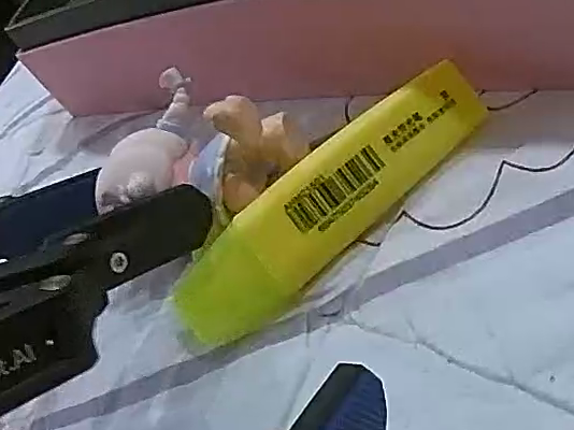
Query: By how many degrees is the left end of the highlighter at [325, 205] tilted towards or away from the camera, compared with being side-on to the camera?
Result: 3 degrees away
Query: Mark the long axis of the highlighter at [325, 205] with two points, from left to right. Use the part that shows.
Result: [186, 332] and [473, 85]
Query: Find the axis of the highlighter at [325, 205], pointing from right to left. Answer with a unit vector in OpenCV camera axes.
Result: (-0.76, 0.64, 0.10)
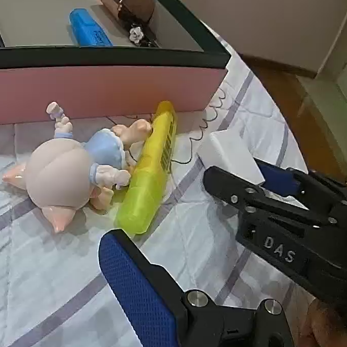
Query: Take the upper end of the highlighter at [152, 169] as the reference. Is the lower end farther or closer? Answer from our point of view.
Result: Closer
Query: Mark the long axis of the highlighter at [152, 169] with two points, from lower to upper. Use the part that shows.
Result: [129, 236] and [169, 101]
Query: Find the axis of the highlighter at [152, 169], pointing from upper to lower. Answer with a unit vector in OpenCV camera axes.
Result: (-0.19, 0.75, -0.63)
